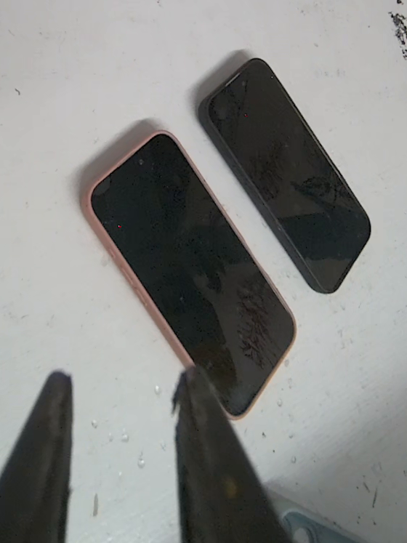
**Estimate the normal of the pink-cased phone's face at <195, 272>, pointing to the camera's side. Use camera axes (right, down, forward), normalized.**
[0.55, -0.04, -0.83]

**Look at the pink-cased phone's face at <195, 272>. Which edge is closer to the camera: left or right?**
The left edge.

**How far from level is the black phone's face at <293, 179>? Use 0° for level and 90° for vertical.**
3 deg.

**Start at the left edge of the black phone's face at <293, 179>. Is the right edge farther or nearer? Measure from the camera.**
Farther.

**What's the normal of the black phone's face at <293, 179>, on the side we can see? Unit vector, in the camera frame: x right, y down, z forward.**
[0.54, -0.01, -0.84]

